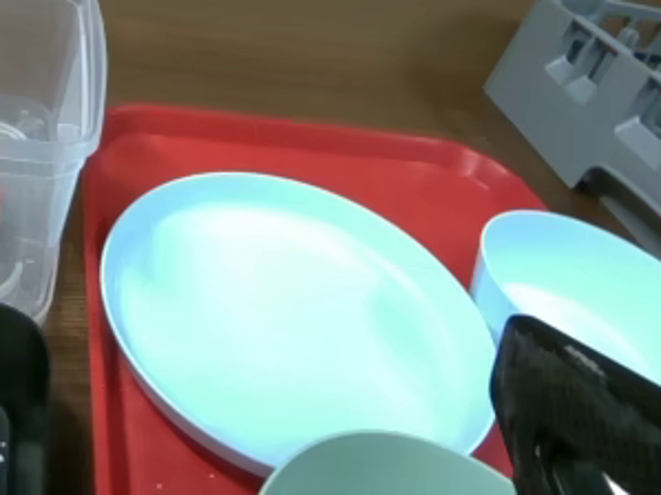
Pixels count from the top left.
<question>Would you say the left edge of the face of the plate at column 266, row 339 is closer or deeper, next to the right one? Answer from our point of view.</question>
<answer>closer</answer>
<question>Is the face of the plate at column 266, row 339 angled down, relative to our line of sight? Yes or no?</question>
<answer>no</answer>
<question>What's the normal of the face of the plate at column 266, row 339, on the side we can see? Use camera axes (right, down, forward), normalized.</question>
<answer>(0.33, -0.73, -0.59)</answer>
